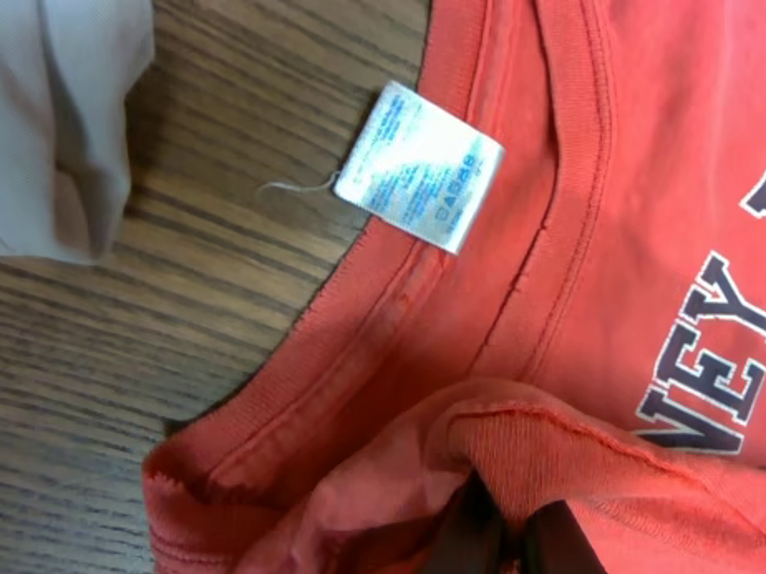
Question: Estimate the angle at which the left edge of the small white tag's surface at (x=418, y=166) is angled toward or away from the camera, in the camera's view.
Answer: 6 degrees toward

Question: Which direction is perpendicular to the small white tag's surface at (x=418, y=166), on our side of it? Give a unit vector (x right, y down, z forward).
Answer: (0.04, 0.16, -0.99)

